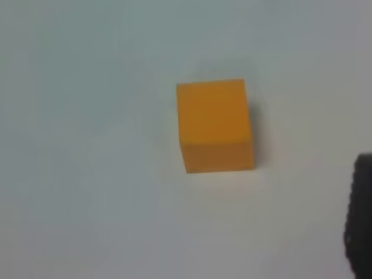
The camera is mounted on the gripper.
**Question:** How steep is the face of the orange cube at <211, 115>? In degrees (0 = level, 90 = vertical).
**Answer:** 1°

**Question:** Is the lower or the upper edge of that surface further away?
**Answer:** upper

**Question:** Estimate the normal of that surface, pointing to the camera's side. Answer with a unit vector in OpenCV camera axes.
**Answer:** x=-0.09, y=-0.45, z=-0.89

